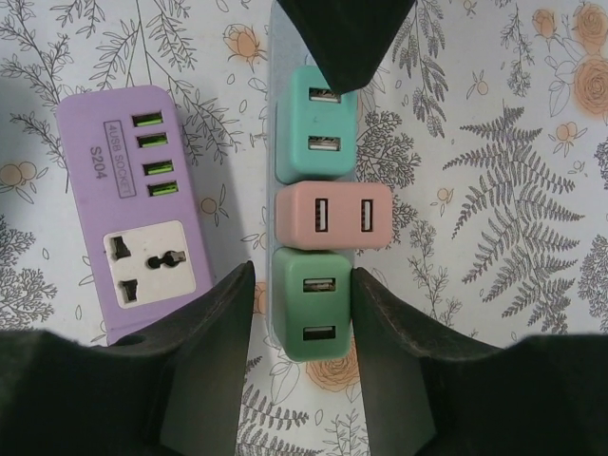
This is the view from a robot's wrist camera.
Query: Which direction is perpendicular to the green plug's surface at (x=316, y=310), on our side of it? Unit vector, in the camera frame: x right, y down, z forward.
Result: x=0.17, y=0.02, z=-0.99
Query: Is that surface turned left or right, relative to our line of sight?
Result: Right.
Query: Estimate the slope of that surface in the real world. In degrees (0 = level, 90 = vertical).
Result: 3 degrees.
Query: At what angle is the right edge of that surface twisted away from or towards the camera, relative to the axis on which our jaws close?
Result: Away from the camera by 10 degrees.
